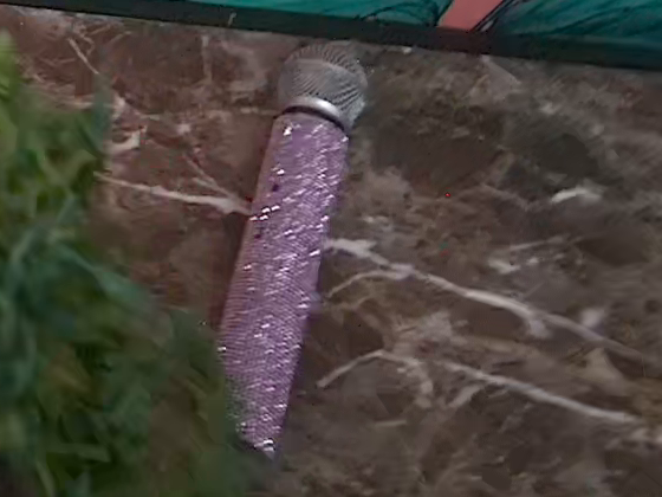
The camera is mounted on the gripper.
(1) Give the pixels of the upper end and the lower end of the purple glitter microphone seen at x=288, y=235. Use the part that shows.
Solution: x=333, y=42 and x=240, y=439
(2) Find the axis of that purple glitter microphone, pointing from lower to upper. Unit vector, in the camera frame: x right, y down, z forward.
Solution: [0.23, -0.86, 0.45]
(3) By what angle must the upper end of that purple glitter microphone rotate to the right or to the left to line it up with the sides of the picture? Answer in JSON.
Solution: {"turn": "left", "degrees": 13}
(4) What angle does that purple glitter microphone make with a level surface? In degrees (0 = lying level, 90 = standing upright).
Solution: 3°.
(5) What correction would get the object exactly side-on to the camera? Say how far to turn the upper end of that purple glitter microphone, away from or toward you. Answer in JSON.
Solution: {"turn": "toward", "degrees": 28}
